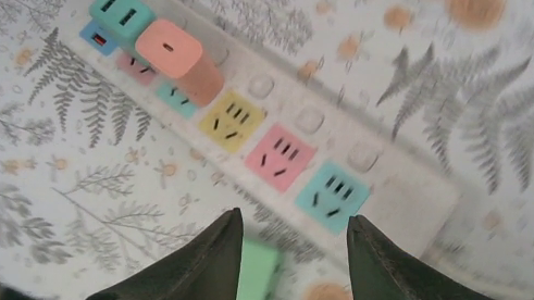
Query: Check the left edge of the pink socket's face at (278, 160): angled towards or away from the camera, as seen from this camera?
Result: Away
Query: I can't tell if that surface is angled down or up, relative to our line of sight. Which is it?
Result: Up
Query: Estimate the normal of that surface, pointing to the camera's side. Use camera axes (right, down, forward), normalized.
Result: (-0.21, -0.31, -0.93)
